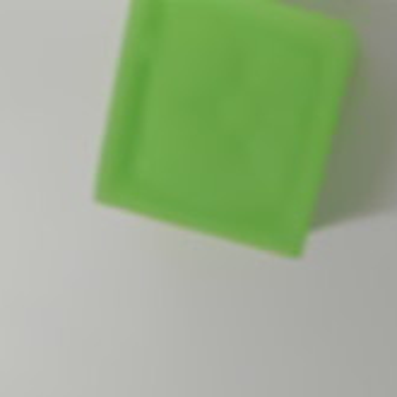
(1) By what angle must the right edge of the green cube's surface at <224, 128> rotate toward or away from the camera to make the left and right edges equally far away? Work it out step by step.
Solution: Normal (right, down, forward): [-0.04, 0.11, -0.99]
Result: turn it away from the camera by 1°
